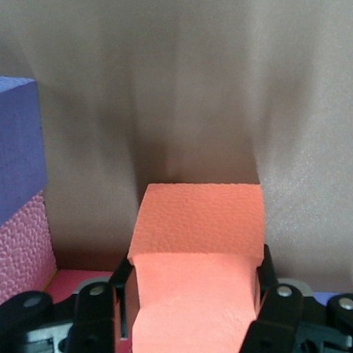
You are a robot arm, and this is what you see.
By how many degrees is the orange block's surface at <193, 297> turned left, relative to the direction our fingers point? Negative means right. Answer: 0
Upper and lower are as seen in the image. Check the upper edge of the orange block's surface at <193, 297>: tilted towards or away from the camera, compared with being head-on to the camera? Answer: towards the camera
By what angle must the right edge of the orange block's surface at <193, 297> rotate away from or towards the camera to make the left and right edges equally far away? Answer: turn it 5 degrees away from the camera
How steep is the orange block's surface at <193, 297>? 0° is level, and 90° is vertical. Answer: 4 degrees
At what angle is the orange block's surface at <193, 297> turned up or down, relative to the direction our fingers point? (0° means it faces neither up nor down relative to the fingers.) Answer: 15 degrees down
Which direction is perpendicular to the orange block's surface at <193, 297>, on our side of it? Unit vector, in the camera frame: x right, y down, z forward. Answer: x=-0.12, y=0.42, z=-0.90
